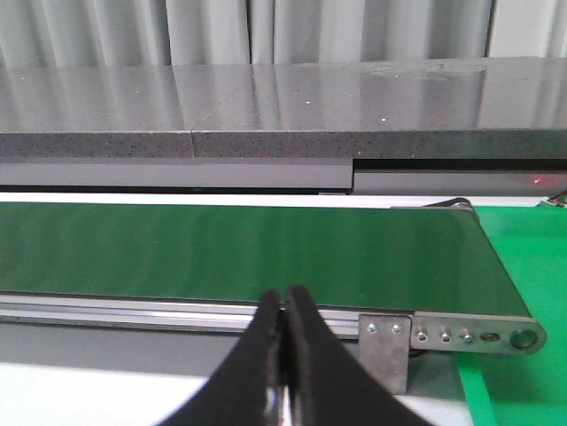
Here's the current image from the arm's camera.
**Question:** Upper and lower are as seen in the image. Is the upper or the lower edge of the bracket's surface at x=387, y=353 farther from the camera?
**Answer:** the lower edge

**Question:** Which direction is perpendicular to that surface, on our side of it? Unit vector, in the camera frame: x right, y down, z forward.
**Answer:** [-0.11, 0.46, -0.88]

